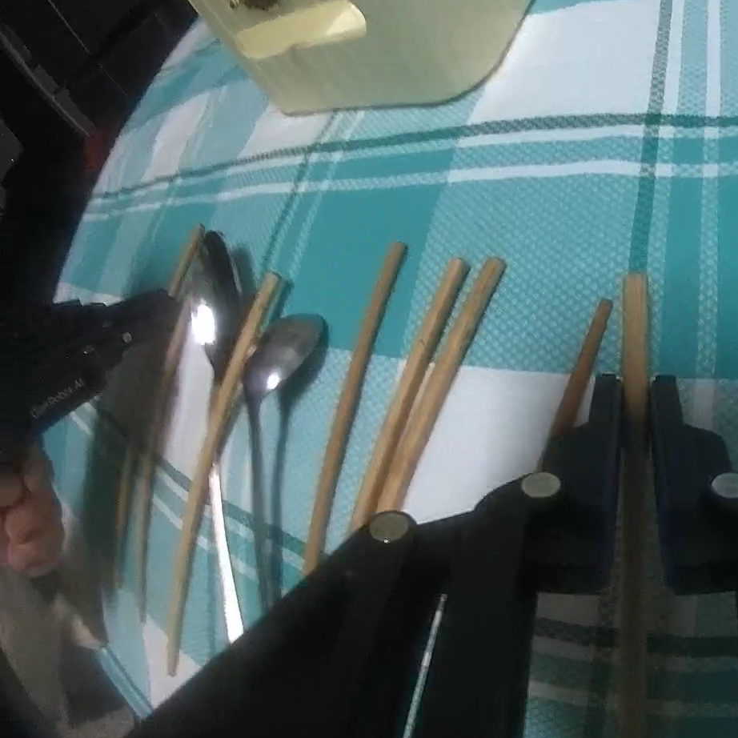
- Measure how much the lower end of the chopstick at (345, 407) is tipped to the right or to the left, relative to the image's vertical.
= left by 15 deg
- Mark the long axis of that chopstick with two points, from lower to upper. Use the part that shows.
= (311, 576) and (401, 242)
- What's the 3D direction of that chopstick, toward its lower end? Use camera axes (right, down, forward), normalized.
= [-0.32, 0.95, -0.04]
